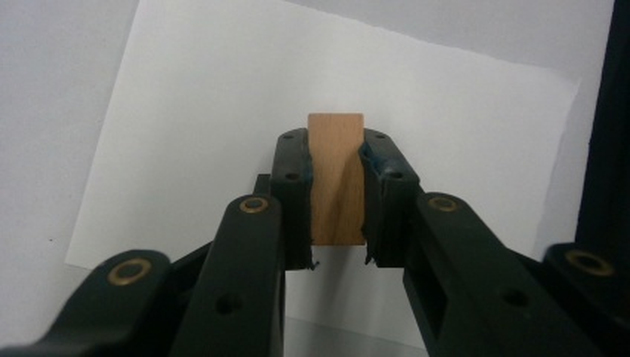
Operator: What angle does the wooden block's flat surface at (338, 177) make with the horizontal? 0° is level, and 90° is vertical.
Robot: 5°
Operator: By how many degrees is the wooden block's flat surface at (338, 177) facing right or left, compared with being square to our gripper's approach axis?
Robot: right by 3°
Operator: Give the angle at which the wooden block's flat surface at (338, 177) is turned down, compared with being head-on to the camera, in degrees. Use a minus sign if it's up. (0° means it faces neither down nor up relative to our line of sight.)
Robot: 1
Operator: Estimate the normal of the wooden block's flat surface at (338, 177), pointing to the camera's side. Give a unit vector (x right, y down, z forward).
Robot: [0.05, 0.01, -1.00]
